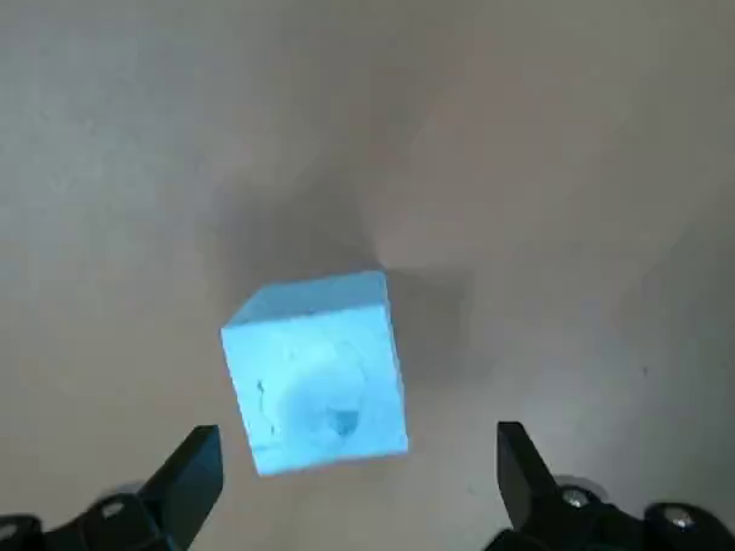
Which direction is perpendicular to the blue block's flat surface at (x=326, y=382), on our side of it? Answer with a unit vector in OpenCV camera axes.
[-0.03, 0.18, -0.98]
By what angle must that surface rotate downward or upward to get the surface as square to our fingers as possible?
Turn it up by 2°.
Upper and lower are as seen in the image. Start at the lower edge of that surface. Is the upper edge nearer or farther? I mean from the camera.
Nearer.
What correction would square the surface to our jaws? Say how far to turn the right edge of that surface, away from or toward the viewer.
Turn it toward the viewer by 1°.
